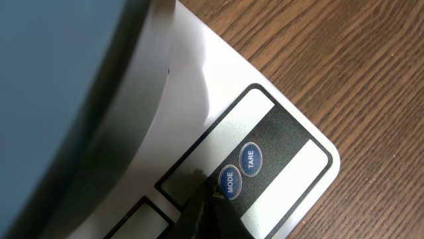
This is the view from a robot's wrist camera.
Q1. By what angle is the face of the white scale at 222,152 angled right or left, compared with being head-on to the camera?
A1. 7° right

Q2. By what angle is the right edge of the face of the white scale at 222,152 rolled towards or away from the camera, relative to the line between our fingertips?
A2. 4° away

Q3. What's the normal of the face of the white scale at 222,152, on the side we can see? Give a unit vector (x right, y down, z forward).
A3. [0.07, -0.10, -0.99]

